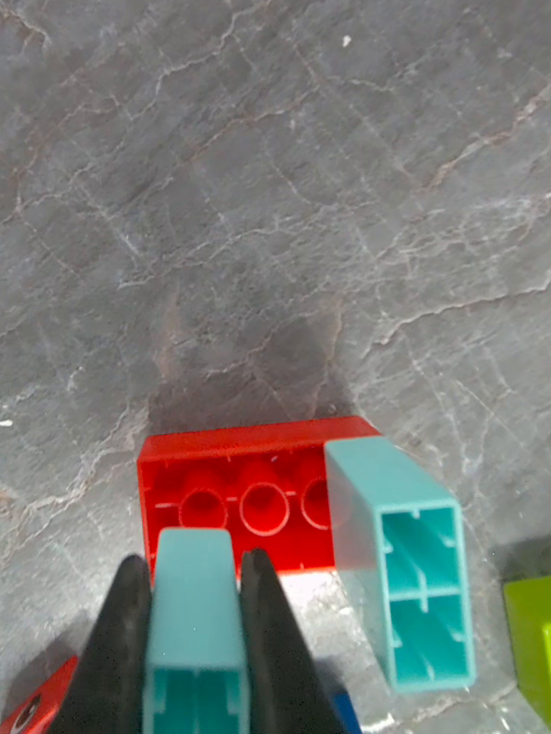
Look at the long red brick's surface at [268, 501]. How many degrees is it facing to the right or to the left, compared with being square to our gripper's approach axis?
Left by 2 degrees

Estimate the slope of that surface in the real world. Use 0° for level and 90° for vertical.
7 degrees

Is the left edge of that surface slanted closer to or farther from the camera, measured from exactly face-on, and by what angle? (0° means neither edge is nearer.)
Closer by 6 degrees

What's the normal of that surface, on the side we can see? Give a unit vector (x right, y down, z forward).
x=0.12, y=0.05, z=-0.99

